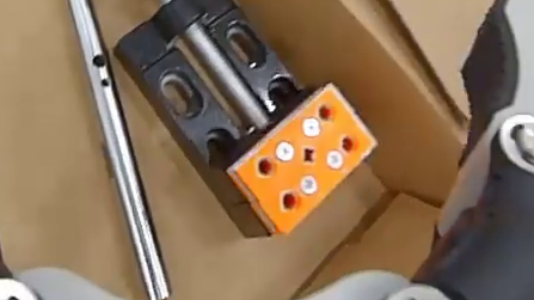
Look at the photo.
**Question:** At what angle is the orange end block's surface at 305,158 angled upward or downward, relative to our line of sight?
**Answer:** up by 4°

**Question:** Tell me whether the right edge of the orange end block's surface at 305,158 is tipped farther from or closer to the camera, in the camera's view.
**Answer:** farther

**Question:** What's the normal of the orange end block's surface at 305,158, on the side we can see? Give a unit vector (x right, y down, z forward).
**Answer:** x=0.35, y=-0.08, z=-0.94

